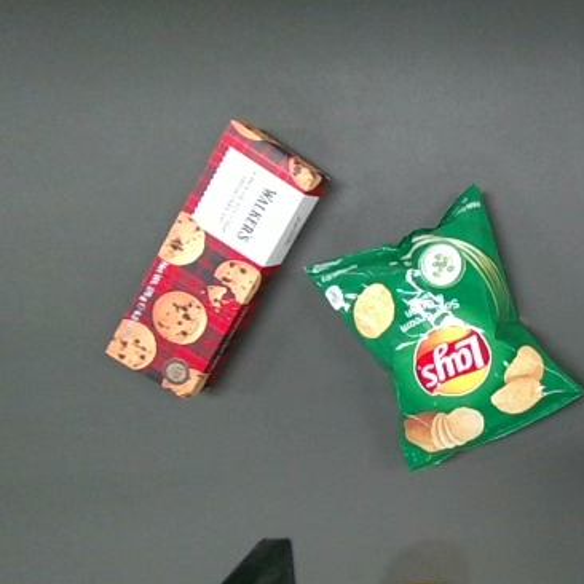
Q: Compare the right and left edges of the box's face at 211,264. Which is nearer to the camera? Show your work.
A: Normal (right, down, forward): [-0.30, 0.16, -0.94]
Result: The right edge.
